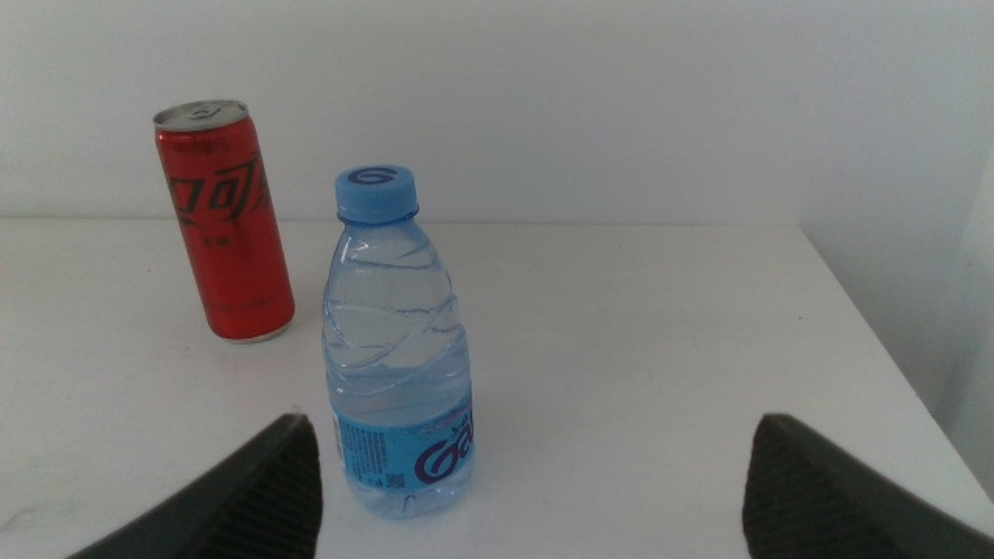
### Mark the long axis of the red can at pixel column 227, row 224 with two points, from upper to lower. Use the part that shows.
column 193, row 102 and column 259, row 340

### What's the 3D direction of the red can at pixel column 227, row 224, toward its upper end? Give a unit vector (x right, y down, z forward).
x=-0.05, y=-0.86, z=-0.52

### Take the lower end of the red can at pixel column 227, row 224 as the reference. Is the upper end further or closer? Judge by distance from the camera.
closer

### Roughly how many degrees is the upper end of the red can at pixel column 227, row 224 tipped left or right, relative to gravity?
4 degrees left

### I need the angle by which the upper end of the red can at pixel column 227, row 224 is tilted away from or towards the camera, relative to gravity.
2 degrees towards

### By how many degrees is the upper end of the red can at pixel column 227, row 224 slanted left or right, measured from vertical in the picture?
16 degrees left

